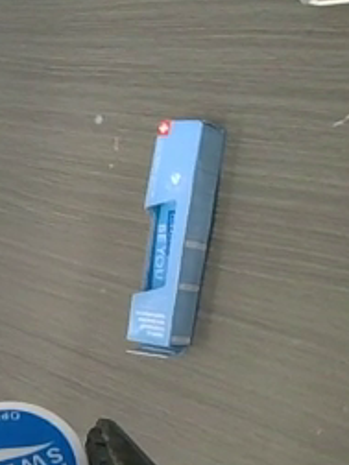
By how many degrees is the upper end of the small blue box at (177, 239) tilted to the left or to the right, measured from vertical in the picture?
right by 8 degrees
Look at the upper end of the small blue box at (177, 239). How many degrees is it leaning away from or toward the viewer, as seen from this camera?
away by 3 degrees
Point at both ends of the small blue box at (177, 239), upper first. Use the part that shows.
(195, 119) and (160, 353)
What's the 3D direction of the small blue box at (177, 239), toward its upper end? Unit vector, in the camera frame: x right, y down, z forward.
(0.13, -0.99, 0.07)
